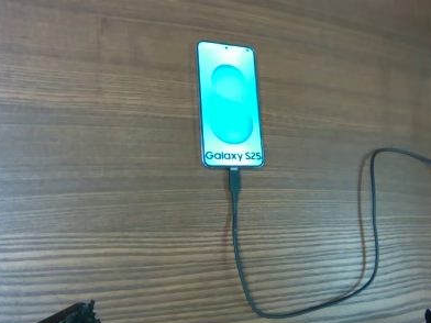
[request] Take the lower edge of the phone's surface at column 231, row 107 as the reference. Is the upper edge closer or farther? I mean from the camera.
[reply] Farther
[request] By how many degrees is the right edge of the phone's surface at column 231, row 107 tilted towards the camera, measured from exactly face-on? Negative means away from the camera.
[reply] -17
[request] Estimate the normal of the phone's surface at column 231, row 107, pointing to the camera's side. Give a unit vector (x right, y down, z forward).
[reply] x=0.23, y=-0.24, z=-0.94
